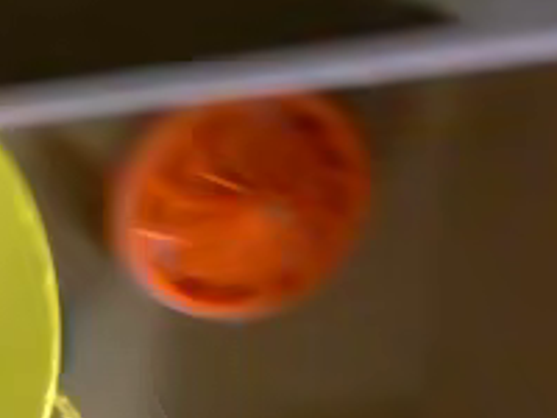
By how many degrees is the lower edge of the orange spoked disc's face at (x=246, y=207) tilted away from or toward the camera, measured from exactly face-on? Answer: Away by 5°
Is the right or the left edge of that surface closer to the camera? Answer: Left
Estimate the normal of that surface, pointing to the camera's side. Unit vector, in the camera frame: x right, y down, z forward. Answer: (0.42, 0.09, -0.90)
